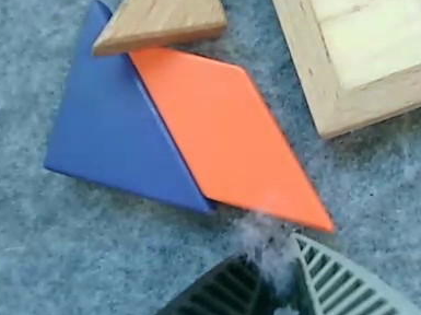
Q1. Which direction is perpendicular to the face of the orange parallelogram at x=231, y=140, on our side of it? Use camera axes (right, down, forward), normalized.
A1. (-0.29, -0.08, -0.95)

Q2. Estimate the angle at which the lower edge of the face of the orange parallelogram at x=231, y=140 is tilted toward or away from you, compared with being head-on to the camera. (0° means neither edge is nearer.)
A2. 7° toward me

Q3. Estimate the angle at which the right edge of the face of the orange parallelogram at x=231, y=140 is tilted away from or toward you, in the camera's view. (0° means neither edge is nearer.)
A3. 14° toward me

